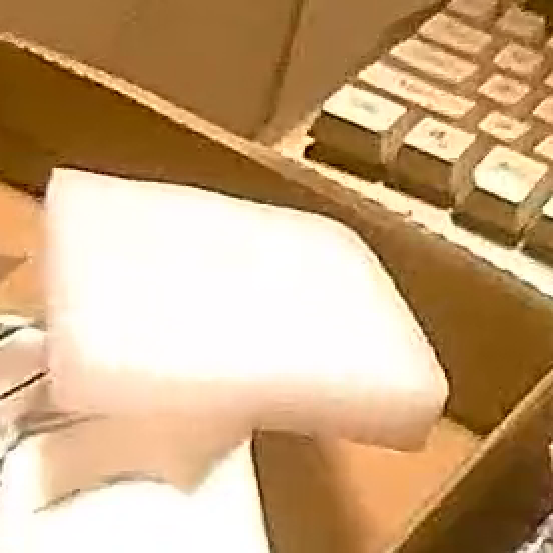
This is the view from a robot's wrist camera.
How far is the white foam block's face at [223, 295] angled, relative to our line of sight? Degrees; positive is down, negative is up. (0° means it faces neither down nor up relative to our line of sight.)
-62
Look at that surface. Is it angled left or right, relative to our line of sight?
Right.
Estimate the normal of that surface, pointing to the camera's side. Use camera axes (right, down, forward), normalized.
(0.30, -0.85, -0.43)
